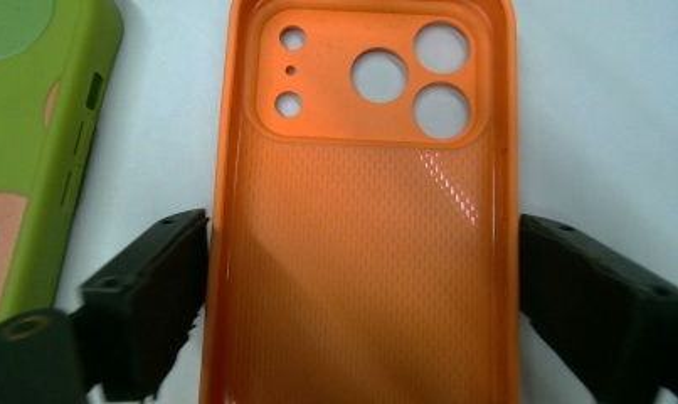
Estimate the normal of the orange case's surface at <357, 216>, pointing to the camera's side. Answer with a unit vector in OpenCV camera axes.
[0.02, -0.13, -0.99]

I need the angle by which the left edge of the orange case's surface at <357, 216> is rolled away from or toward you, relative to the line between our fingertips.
away by 2°

